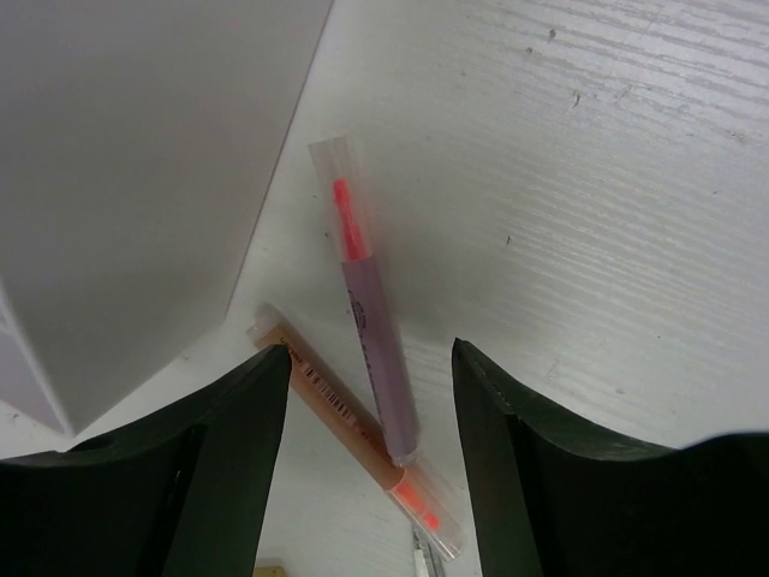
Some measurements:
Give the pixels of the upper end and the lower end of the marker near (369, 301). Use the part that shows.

(329, 139) and (409, 463)

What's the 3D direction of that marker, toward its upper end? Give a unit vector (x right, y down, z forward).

(-0.22, -0.94, -0.25)

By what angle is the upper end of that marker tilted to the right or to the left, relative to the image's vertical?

to the left by 14 degrees

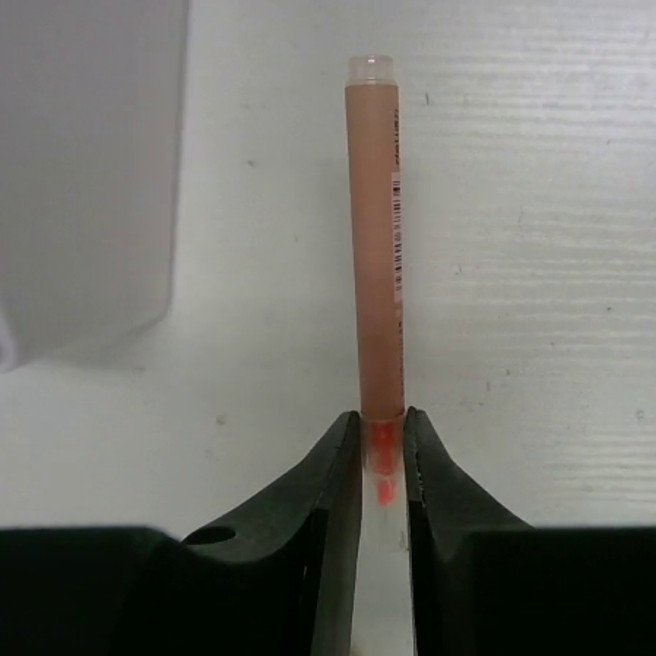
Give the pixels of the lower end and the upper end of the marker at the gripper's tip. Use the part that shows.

(383, 504) and (373, 56)

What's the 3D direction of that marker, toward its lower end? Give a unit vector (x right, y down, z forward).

(0.05, 0.96, 0.26)

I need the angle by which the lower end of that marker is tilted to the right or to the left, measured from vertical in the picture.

to the right by 1 degree

